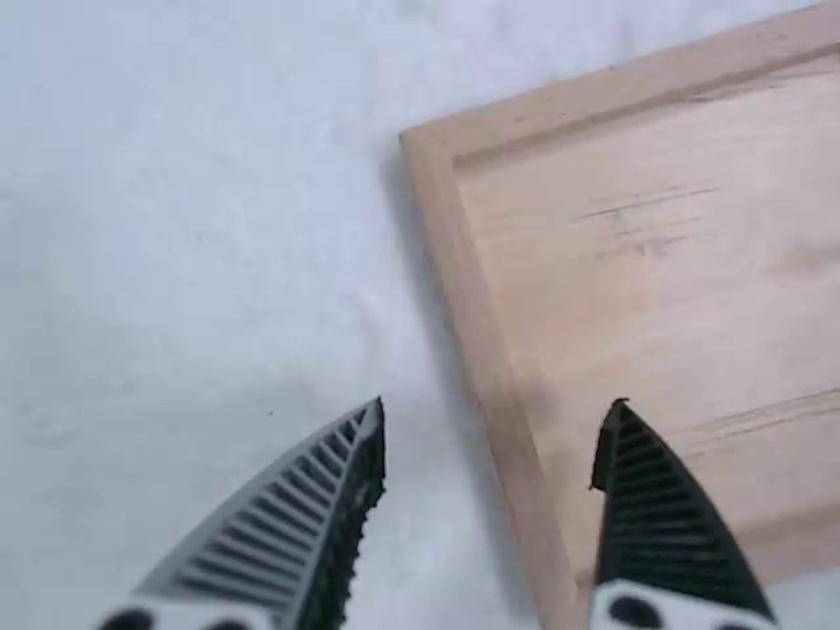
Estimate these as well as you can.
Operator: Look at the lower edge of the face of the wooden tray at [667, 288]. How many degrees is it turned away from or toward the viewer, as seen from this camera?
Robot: 4° toward
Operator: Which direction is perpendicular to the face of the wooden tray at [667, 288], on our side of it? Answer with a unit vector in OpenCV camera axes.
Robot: x=-0.02, y=-0.02, z=-1.00
